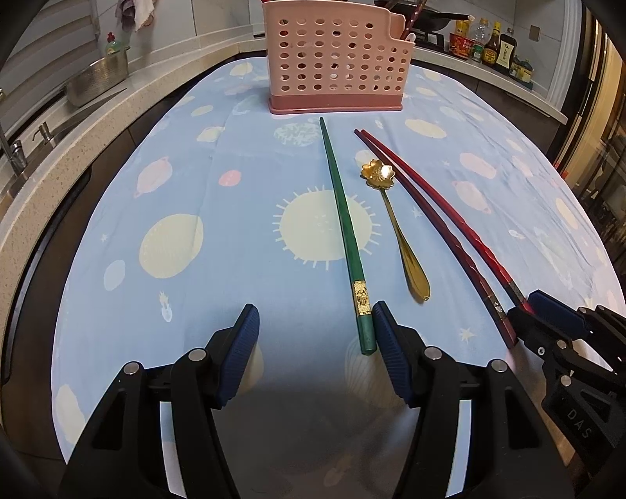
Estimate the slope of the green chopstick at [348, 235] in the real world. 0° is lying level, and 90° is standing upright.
1°
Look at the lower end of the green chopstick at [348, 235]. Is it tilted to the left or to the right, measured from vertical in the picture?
right
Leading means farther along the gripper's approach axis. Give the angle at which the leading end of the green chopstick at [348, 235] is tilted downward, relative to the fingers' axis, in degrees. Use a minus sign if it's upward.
-39
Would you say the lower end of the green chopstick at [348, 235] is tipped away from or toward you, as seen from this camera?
toward
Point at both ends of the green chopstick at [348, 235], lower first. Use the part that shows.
[370, 355] and [320, 117]
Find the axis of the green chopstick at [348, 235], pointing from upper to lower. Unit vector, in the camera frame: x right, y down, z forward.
(0.08, 0.82, -0.56)
